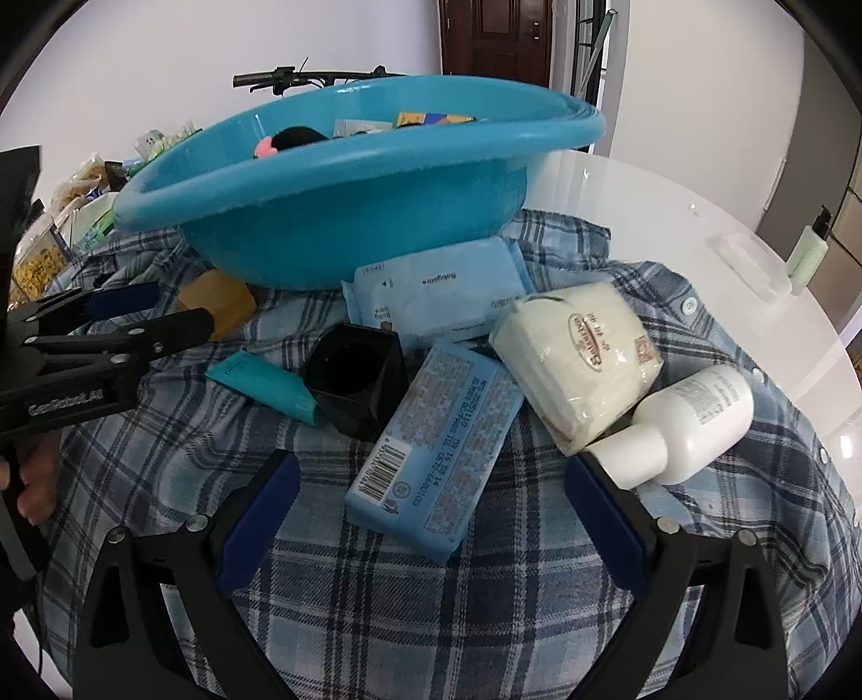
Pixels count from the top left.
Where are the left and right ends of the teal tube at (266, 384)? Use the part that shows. (212, 356) and (321, 411)
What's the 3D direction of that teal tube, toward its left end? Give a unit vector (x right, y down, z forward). [-0.92, -0.29, 0.26]
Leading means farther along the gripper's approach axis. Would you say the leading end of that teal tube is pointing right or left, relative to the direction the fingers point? Left
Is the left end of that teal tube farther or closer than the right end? Farther
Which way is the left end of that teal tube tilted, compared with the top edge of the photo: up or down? Up
